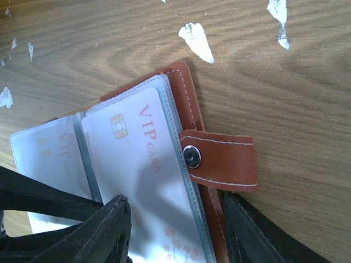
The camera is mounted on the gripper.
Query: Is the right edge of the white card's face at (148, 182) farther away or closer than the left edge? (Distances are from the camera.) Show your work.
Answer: Normal (right, down, forward): [-0.47, 0.11, -0.88]
Result: Closer
